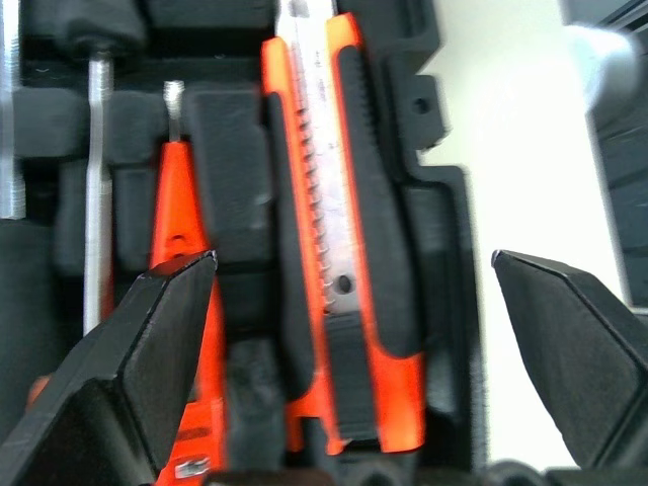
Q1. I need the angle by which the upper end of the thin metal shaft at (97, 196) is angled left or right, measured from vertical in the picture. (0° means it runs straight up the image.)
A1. 0 degrees.

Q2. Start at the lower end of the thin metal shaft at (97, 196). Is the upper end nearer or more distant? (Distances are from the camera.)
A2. More distant.

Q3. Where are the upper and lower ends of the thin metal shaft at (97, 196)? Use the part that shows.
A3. (98, 52) and (98, 333)

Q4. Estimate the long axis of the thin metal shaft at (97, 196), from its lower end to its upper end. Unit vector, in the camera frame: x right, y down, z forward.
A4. [-0.07, -0.99, 0.12]

